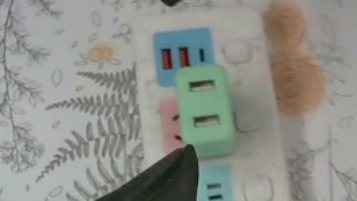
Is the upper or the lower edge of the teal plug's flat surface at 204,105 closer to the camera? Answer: the lower edge
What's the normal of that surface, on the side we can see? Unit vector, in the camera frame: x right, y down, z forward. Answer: x=-0.06, y=-0.29, z=-0.96
